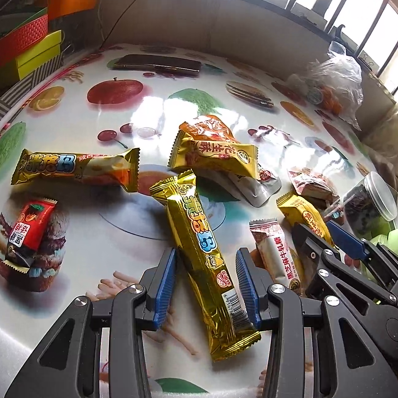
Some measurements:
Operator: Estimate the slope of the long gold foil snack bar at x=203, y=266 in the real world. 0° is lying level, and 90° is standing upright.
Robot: 3°
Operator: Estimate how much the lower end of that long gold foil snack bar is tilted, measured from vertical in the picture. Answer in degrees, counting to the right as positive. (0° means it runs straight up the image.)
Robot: 21
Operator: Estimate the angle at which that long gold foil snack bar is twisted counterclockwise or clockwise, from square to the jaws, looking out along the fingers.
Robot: 25° counterclockwise
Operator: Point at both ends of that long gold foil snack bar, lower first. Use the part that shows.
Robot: x=240, y=353 and x=170, y=175
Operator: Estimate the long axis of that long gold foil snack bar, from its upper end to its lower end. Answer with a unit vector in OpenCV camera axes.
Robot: [0.35, 0.87, -0.36]
